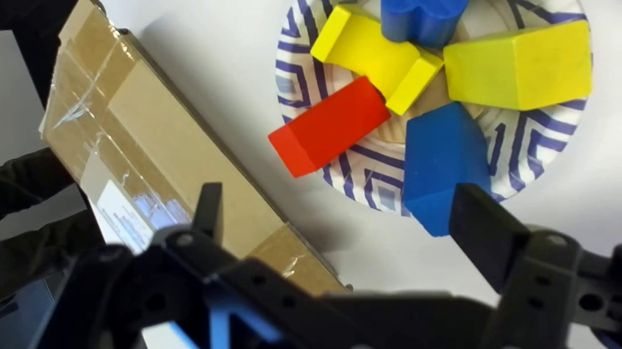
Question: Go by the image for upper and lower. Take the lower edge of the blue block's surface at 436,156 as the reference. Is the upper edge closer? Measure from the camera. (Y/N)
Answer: N

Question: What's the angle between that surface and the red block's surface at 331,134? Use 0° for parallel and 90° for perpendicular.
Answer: 60°

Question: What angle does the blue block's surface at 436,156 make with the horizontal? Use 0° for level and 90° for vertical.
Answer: 57°

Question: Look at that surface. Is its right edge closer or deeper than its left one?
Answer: Closer

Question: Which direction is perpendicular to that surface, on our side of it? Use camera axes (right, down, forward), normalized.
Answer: x=-0.53, y=-0.58, z=-0.62

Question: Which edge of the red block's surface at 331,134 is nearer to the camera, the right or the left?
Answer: The left edge

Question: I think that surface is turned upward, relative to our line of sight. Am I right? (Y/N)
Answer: Y

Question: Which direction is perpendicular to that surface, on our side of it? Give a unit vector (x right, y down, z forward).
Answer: x=0.35, y=-0.19, z=-0.92

